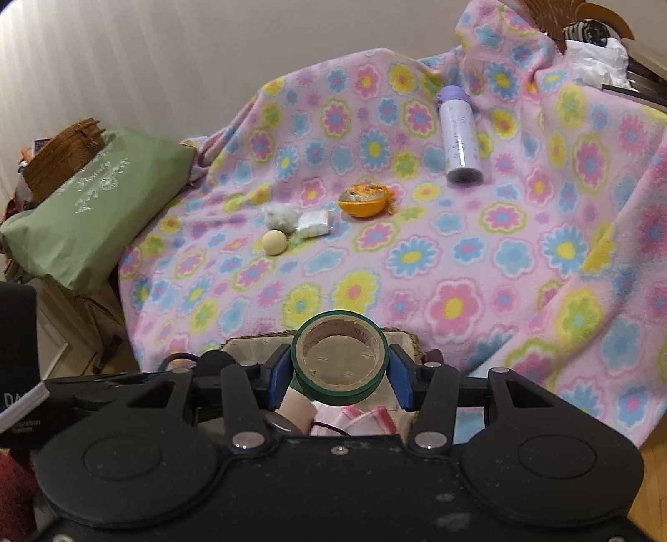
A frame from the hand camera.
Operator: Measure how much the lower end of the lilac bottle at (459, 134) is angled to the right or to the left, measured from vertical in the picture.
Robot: 7 degrees right
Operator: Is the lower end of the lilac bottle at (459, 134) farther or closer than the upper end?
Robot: Closer
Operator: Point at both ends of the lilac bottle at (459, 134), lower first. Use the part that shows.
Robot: (463, 183) and (452, 85)
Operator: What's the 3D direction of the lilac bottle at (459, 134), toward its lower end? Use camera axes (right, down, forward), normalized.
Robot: x=-0.08, y=0.98, z=-0.17
